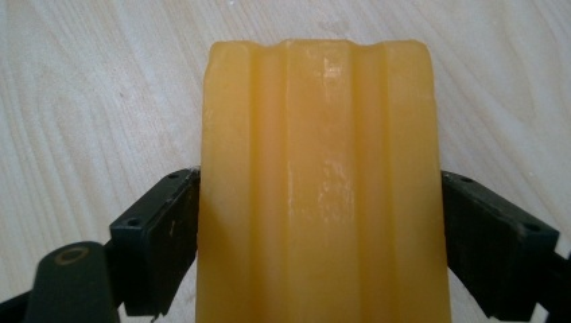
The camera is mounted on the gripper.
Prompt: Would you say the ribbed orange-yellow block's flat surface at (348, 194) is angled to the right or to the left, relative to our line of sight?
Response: to the right

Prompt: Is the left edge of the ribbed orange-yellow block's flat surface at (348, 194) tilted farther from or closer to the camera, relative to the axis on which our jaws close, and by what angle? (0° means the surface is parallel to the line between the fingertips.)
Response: 4° closer to the camera

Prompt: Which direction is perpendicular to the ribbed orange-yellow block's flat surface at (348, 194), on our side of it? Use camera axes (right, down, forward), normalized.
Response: x=0.08, y=-0.11, z=-0.99

